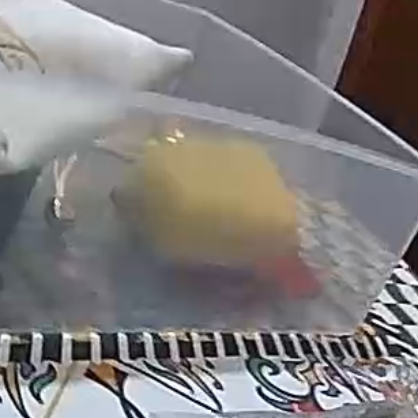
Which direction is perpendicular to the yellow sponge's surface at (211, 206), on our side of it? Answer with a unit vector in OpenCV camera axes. (0.55, 0.58, -0.60)
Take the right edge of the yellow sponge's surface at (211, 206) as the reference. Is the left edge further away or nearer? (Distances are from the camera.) Nearer.
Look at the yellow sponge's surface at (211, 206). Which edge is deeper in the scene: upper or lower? The lower edge.
